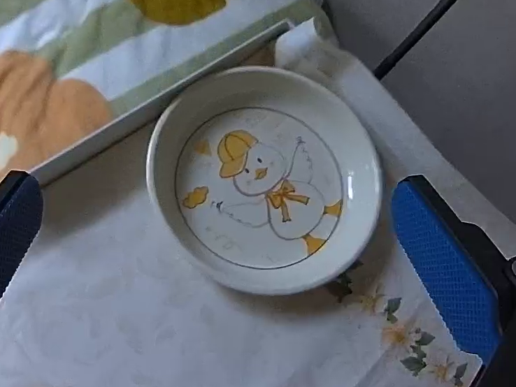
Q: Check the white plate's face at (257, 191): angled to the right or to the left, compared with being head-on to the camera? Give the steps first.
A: Normal (right, down, forward): x=0.27, y=-0.28, z=-0.92
Result: right
